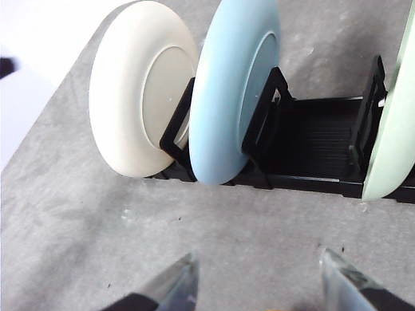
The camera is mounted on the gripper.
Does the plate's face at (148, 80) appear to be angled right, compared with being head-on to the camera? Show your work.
Normal (right, down, forward): (0.86, 0.21, -0.46)
Result: Yes
